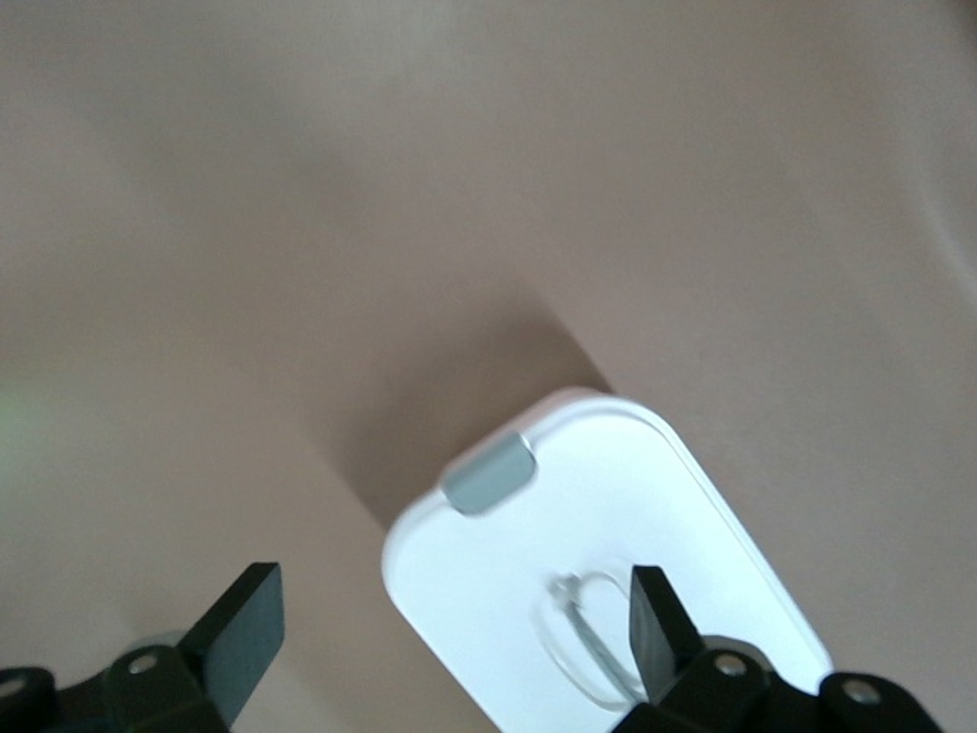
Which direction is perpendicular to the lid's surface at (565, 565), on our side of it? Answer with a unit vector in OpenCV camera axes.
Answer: x=-0.01, y=0.23, z=-0.97
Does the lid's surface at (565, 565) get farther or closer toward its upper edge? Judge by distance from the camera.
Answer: closer
